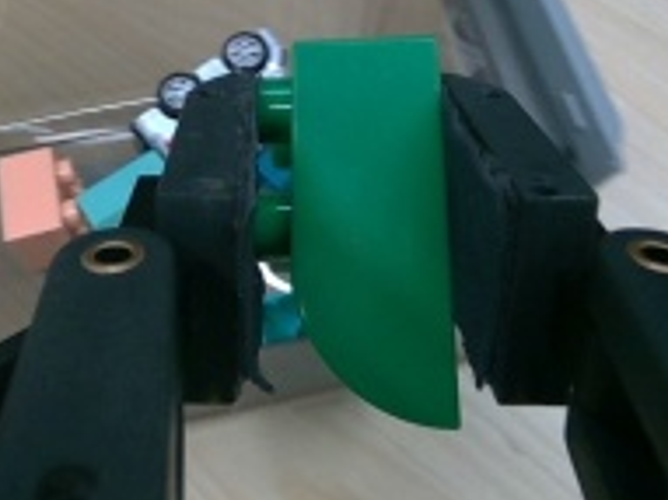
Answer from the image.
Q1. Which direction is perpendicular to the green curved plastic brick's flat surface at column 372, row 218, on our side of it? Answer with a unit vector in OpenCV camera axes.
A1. [-0.04, -0.07, -1.00]

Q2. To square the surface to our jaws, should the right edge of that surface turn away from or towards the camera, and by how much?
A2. Turn it away from the camera by 7 degrees

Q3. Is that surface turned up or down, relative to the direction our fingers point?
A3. Up

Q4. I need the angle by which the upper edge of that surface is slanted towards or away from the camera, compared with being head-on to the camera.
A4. Away by 6 degrees

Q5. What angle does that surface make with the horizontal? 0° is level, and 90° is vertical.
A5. 17 degrees

